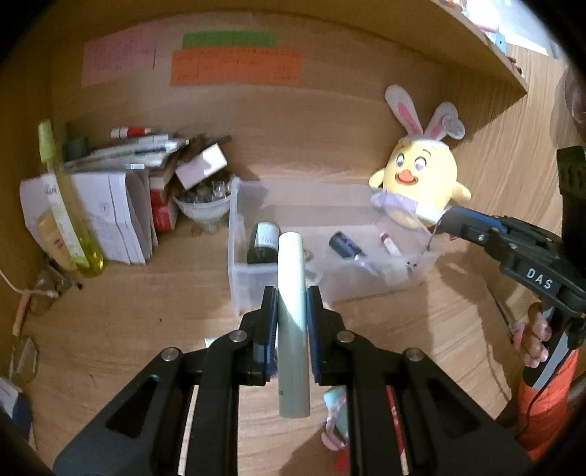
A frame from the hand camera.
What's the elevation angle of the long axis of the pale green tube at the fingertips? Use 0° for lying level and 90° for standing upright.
15 deg
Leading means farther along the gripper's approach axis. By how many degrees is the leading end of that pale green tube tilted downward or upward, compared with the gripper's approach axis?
Up by 39 deg
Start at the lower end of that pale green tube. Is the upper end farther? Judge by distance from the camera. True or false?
True
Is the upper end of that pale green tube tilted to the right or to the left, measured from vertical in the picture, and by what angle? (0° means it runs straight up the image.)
Left by 1 deg
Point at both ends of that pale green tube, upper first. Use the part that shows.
column 291, row 232 and column 294, row 418
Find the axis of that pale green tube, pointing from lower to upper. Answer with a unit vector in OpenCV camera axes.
x=-0.02, y=-0.82, z=0.58
